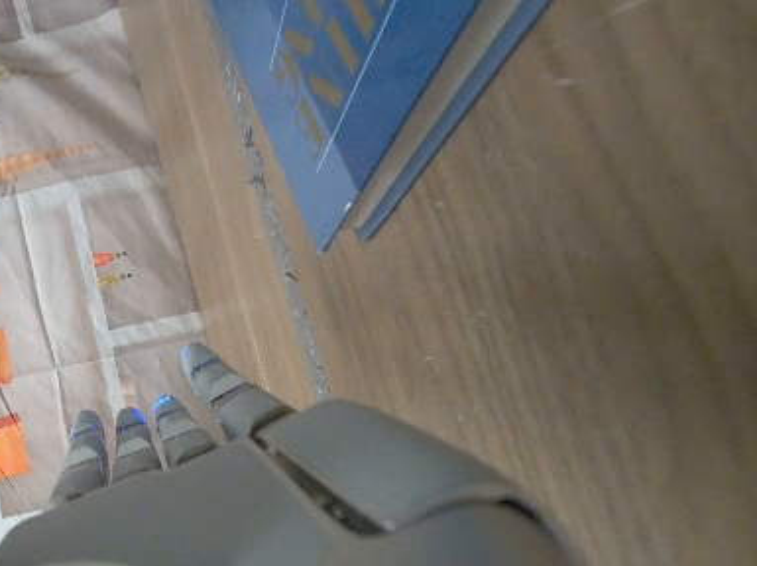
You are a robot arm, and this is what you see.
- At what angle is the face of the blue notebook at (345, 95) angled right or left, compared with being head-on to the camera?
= 58 deg left.
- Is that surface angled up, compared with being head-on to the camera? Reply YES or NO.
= NO
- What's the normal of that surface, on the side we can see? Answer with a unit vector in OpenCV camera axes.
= (-0.82, 0.22, -0.53)
